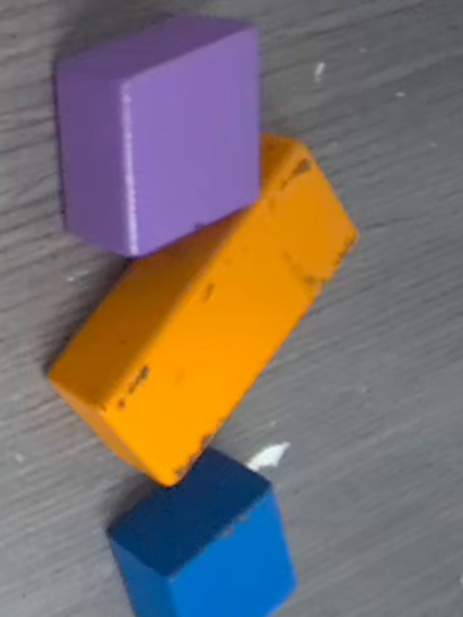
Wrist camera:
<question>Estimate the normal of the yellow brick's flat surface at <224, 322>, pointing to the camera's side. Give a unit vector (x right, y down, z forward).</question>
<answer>(0.78, 0.33, -0.54)</answer>
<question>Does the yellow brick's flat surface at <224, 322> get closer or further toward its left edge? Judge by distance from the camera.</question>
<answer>Closer</answer>
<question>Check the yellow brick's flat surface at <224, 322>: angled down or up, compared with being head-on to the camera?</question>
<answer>Down</answer>
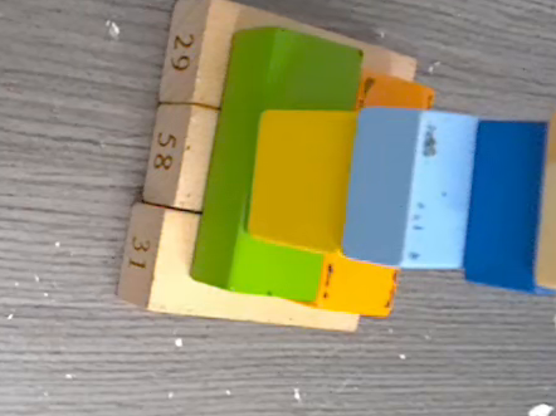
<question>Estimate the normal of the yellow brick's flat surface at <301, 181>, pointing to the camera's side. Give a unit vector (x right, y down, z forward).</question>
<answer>(-0.69, -0.08, -0.71)</answer>
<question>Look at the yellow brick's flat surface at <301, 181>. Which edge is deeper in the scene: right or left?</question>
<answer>Left</answer>
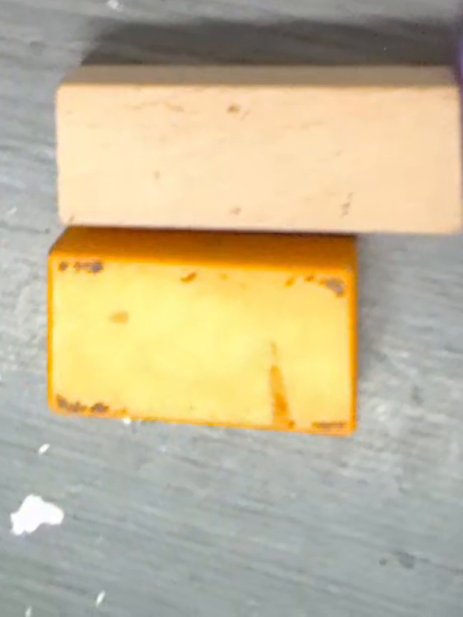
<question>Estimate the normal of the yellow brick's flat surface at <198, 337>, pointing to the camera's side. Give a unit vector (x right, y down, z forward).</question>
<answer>(-0.14, 0.43, -0.89)</answer>
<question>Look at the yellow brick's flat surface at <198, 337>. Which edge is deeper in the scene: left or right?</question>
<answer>Left</answer>
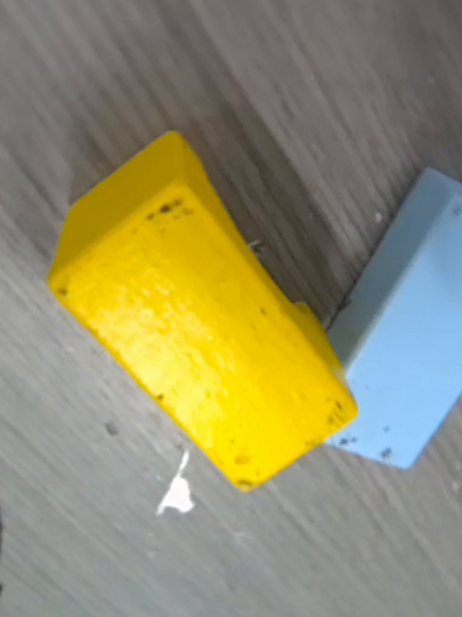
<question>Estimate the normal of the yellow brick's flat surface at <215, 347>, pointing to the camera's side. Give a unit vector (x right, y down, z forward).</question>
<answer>(0.12, 0.53, -0.84)</answer>
